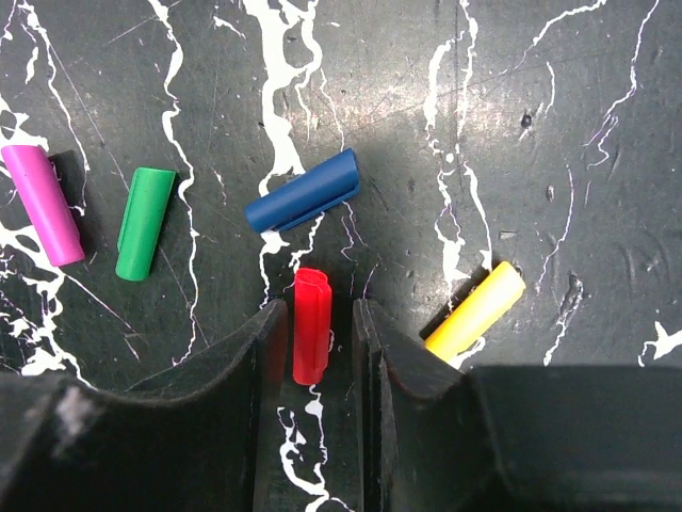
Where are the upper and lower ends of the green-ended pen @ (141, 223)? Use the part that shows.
(154, 166) and (129, 280)
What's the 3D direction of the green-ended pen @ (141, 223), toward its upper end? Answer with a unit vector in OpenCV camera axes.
[0.32, -0.91, -0.26]
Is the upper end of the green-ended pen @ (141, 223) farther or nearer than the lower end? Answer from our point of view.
Nearer
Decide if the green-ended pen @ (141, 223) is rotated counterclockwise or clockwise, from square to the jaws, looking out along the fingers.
Clockwise
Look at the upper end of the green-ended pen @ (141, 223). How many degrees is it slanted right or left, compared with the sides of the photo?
12 degrees right
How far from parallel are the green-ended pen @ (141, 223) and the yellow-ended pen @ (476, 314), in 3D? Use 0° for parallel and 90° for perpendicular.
22 degrees
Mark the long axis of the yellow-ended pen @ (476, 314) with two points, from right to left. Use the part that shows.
(520, 273) and (432, 354)
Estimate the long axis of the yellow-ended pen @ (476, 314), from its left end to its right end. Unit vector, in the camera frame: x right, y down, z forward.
[0.65, -0.72, -0.25]
